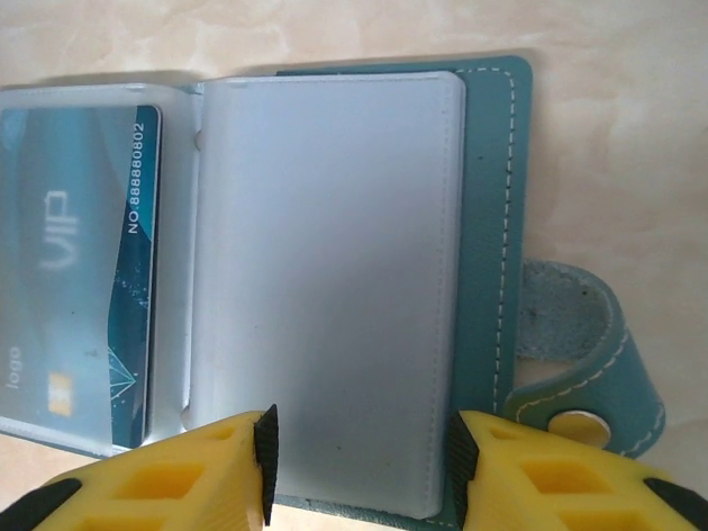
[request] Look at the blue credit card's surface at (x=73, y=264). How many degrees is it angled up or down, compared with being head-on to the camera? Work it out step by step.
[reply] Normal (right, down, forward): (-0.26, 0.01, -0.97)
Result: 0 degrees.
